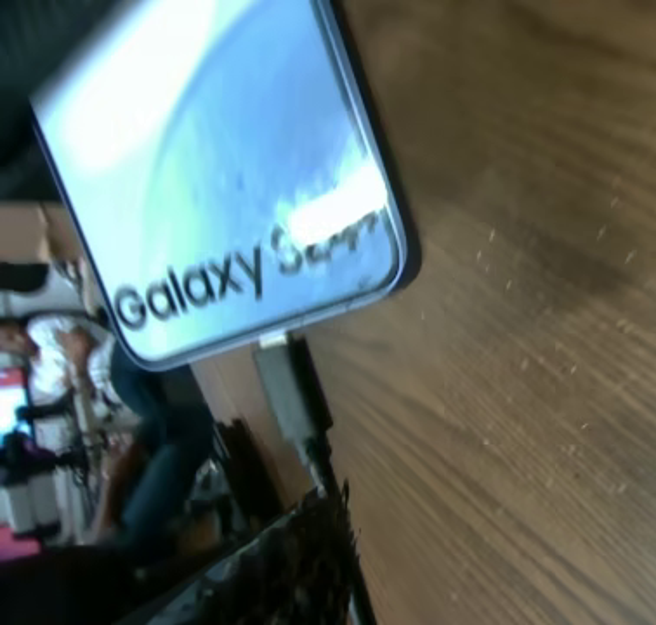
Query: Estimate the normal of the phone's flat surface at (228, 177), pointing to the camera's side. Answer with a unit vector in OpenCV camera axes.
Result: [-0.64, 0.16, -0.75]
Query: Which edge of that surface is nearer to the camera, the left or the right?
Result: right
